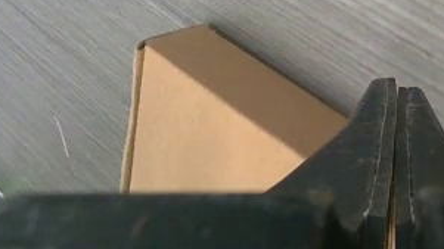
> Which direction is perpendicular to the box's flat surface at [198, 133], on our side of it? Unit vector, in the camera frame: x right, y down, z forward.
(-0.74, 0.33, -0.59)
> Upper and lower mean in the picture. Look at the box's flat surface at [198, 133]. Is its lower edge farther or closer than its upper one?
farther
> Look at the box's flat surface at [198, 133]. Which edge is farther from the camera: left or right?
the left edge
